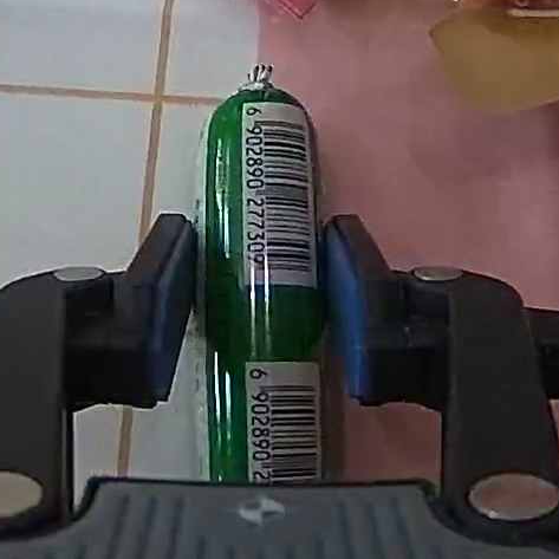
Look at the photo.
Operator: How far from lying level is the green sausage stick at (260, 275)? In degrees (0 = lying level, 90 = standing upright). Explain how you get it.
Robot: Ends: upper (254, 64); lower (267, 484)
Axis, lower to upper (right, down, forward): [-0.04, -0.98, 0.18]
Up: [0.03, -0.19, -0.98]
Result: 1°
